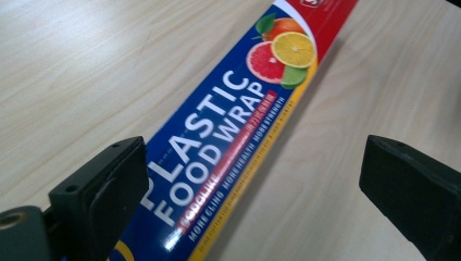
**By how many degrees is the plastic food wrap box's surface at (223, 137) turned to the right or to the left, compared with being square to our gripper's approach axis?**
6 deg right

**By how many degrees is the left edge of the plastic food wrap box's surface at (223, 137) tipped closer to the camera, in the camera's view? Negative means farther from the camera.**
4

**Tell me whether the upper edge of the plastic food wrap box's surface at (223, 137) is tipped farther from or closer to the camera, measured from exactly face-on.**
farther

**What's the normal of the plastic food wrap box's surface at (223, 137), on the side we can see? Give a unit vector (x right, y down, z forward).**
[0.09, -0.37, -0.92]

